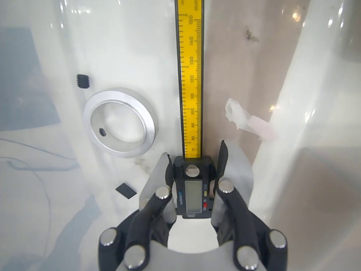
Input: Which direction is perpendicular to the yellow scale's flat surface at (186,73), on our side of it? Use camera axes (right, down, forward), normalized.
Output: [-0.03, 0.37, -0.93]
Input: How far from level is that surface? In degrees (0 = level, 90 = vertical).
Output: 1°
